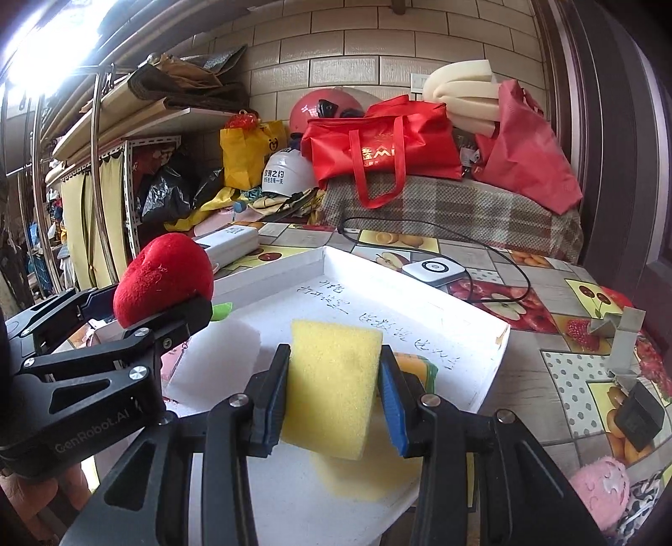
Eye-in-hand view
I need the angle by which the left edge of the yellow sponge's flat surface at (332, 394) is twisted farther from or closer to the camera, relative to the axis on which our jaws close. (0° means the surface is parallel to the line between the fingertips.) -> Farther by 6°.
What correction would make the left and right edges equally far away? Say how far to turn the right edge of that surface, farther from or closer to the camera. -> Turn it farther from the camera by 6°.
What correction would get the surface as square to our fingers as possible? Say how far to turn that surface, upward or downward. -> Turn it down by 34°.
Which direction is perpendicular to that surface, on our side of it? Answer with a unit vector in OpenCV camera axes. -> x=-0.09, y=-0.37, z=-0.93
